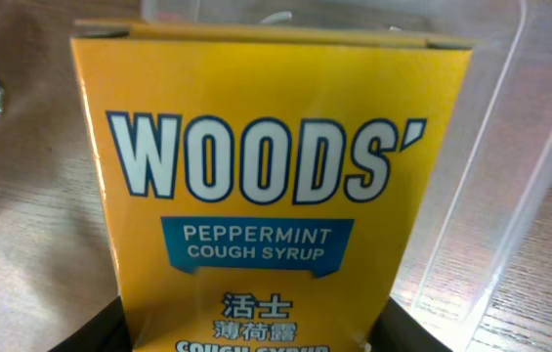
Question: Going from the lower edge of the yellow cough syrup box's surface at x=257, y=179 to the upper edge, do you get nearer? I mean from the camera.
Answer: yes

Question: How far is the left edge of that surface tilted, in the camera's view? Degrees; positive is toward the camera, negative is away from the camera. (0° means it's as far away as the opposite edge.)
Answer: 3

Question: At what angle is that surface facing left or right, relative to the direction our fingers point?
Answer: 0 deg

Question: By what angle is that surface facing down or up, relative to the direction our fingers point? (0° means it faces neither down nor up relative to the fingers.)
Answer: 0 deg

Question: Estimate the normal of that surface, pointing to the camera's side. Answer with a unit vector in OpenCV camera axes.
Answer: (0.11, 0.42, -0.90)

